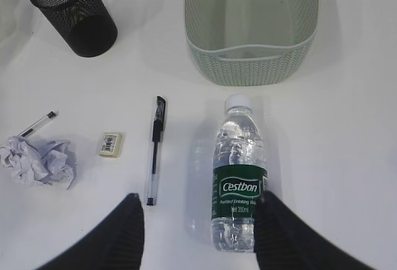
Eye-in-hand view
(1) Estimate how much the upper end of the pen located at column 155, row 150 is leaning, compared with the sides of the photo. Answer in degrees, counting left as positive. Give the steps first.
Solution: Ends: upper column 160, row 96; lower column 150, row 205
Result: -5
